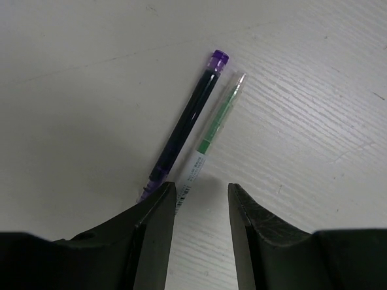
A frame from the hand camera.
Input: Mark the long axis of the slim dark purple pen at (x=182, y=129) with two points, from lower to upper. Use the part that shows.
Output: (x=143, y=205) and (x=222, y=52)
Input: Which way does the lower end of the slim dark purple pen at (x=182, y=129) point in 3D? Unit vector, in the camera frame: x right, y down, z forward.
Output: x=-0.46, y=0.88, z=0.07
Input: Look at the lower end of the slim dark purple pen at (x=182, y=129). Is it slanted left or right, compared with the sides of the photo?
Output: Left
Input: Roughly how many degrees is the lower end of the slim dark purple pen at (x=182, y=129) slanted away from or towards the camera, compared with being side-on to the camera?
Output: 2° away from the camera
